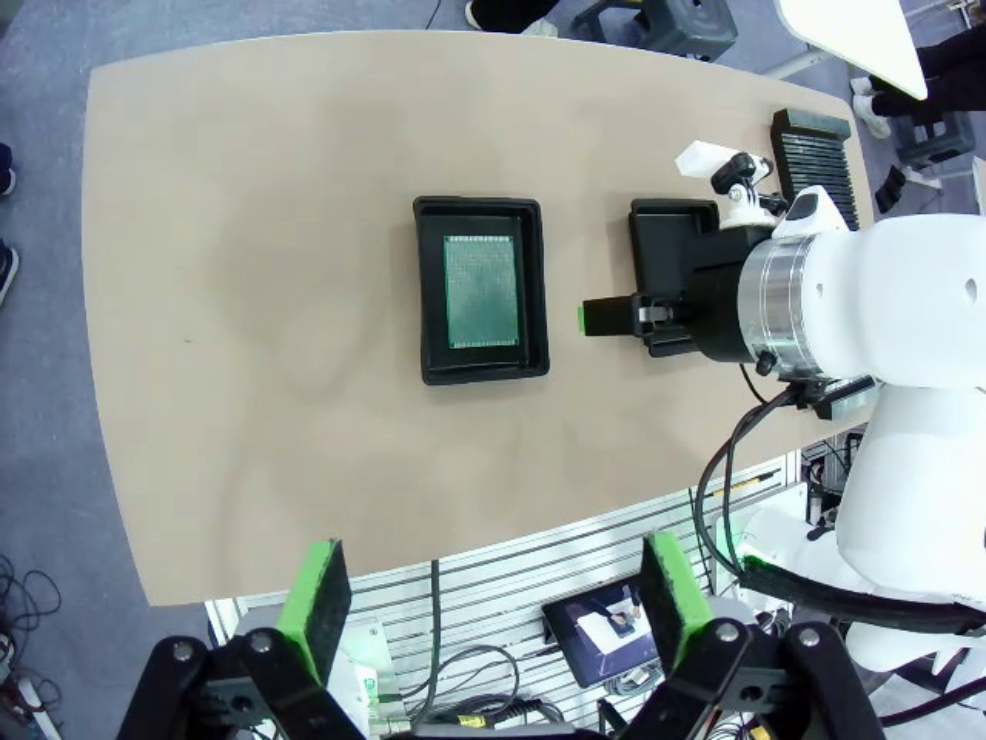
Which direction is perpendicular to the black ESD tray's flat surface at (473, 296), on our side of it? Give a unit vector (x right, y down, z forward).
x=0.32, y=0.06, z=-0.94
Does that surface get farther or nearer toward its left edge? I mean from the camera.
nearer
